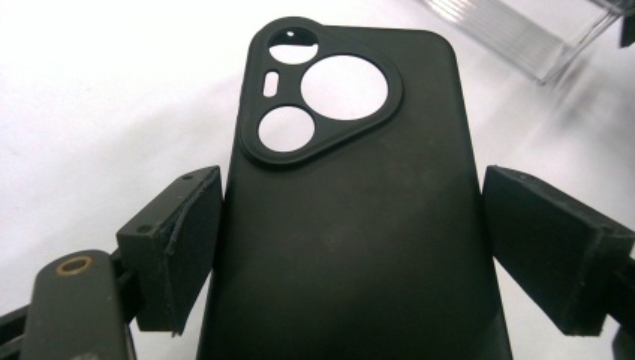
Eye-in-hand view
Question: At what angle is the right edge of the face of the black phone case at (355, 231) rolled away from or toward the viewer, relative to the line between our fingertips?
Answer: toward by 2 deg

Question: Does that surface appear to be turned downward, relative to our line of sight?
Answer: no

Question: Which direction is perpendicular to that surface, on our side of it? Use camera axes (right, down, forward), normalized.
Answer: (-0.03, -0.35, -0.94)

